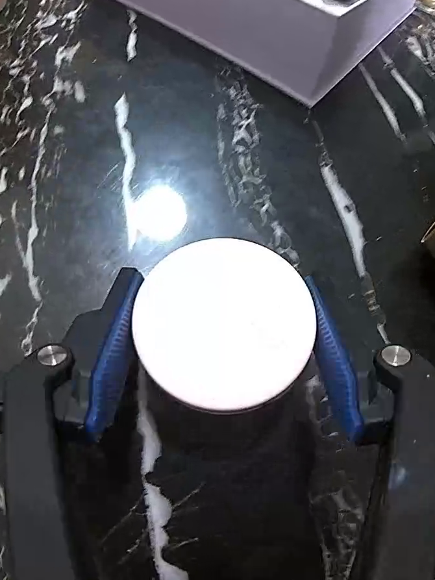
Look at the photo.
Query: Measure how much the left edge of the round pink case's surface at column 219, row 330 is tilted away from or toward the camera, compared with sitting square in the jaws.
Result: 0 degrees
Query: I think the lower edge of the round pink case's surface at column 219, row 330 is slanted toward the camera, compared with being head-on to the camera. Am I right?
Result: Yes
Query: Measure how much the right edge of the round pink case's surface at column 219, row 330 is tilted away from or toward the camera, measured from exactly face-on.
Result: 1 degree away from the camera
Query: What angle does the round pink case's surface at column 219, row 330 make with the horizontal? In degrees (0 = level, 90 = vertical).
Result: 6 degrees
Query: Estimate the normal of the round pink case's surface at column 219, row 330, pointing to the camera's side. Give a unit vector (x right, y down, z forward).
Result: [0.02, -0.34, -0.94]
